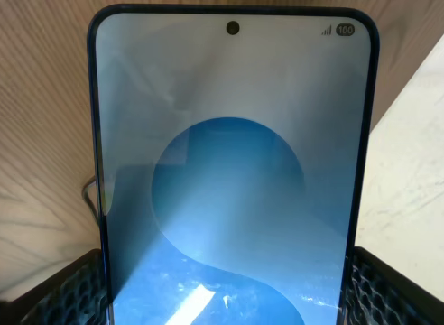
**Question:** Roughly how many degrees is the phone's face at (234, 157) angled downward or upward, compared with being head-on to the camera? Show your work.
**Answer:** Normal (right, down, forward): (-0.04, 0.24, -0.97)
Result: 13° downward

